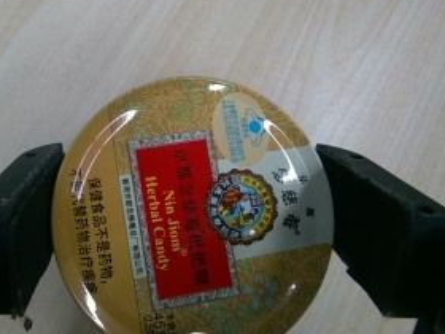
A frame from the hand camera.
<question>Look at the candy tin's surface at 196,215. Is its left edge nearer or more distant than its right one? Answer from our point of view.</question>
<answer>nearer</answer>
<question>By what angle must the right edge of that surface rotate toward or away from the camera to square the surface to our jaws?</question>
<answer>turn it toward the camera by 4 degrees</answer>
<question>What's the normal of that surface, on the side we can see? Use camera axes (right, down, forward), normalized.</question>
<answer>[0.26, -0.07, -0.96]</answer>
